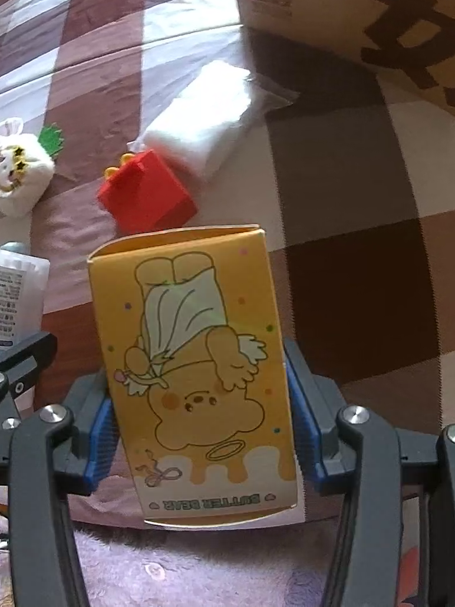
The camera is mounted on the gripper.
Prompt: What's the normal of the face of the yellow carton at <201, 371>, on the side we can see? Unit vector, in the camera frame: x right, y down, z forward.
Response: (0.04, 0.08, -1.00)

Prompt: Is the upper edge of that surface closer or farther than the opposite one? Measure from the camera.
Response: closer

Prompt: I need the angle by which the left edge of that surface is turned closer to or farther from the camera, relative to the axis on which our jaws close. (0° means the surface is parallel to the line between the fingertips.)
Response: farther by 2 deg

